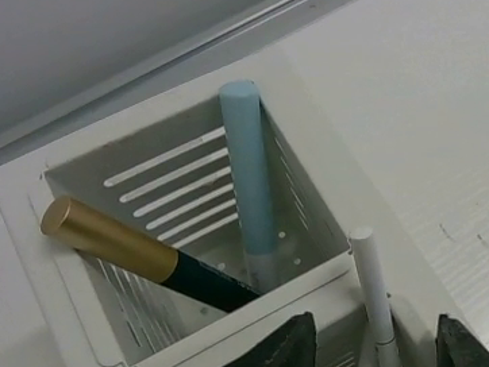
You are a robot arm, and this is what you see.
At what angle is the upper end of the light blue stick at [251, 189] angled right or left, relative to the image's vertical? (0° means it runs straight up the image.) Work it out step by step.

Ends: upper [235, 81]; lower [267, 291]
Result: 8° left

